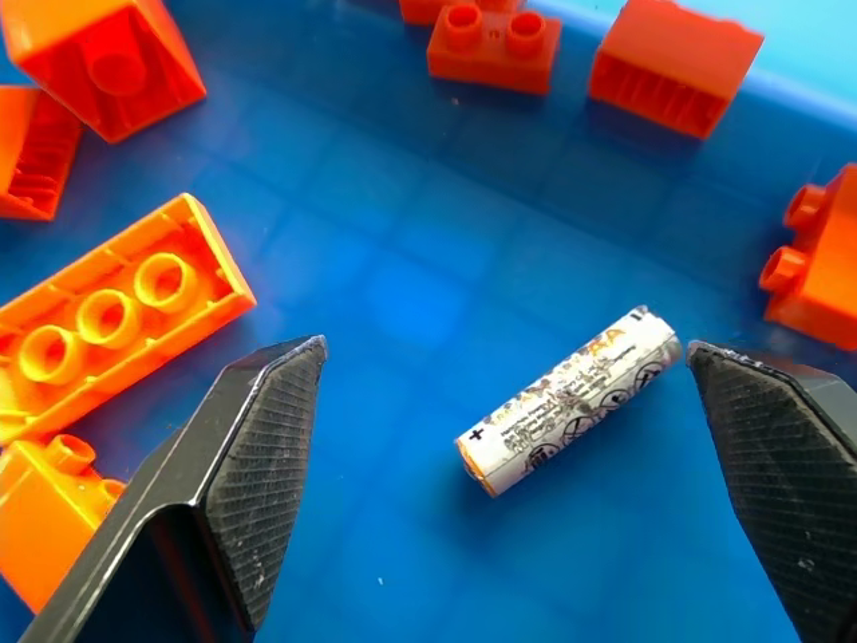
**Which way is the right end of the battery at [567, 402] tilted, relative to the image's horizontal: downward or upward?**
Upward

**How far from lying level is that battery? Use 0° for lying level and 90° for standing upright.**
1 degree

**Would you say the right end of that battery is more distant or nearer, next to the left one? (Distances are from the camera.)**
More distant

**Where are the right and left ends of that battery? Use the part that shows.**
[668, 325] and [471, 476]

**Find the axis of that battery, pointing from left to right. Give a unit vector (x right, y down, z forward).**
x=0.81, y=-0.58, z=0.10

